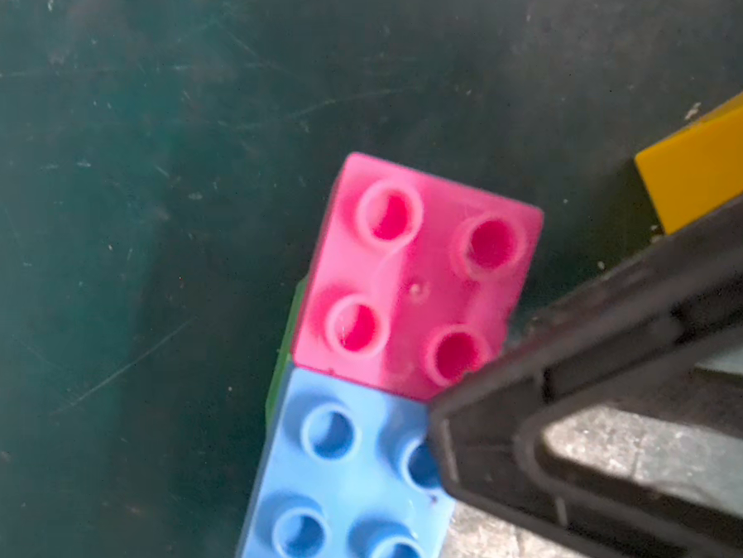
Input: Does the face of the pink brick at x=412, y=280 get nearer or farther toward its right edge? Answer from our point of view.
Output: Farther
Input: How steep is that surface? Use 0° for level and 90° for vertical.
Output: 6 degrees
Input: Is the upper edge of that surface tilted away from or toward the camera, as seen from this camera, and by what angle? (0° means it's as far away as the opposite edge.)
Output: 10 degrees away
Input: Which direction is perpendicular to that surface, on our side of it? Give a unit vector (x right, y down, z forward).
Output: (0.15, -0.17, -0.97)
